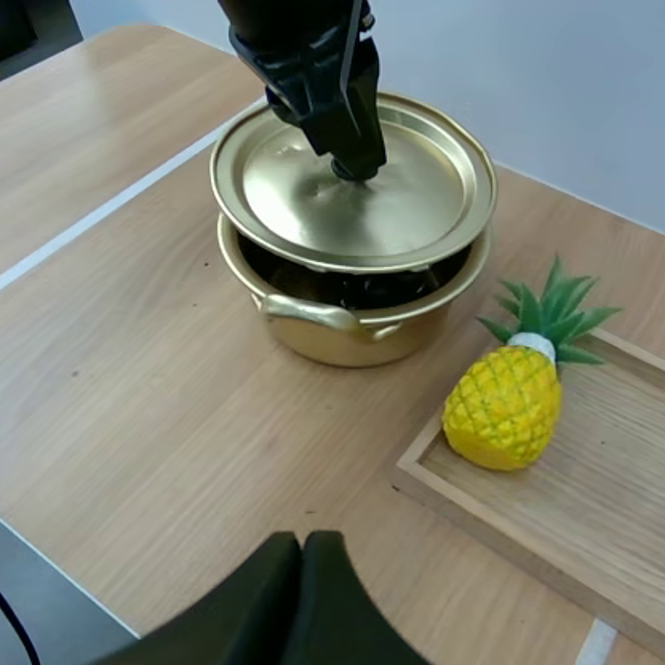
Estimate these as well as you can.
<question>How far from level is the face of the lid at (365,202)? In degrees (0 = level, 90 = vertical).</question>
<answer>5 deg.</answer>
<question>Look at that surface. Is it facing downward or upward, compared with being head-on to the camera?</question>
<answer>Up.</answer>
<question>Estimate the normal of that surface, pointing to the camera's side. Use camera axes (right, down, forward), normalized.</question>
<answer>[0.06, -0.64, -0.77]</answer>
